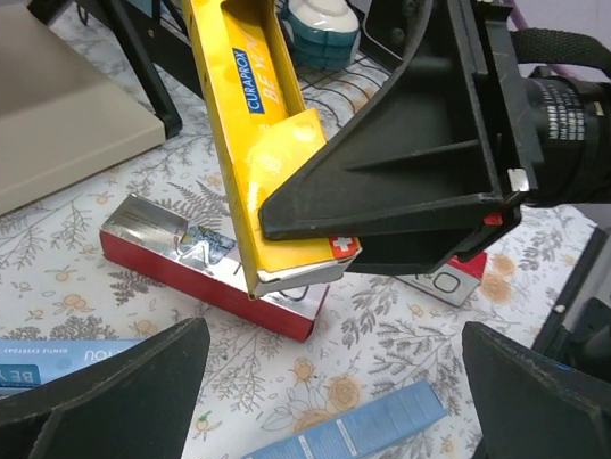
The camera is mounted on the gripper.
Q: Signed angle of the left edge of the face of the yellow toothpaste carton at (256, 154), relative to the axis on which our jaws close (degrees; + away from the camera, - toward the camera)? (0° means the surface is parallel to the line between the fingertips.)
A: -9
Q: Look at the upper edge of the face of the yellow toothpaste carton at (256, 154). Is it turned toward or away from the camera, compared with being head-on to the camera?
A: Away
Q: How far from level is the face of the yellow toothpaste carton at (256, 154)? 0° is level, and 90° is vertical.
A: 19 deg
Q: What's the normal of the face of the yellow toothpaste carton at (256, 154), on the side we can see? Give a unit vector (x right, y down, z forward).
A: [0.08, -0.39, -0.92]
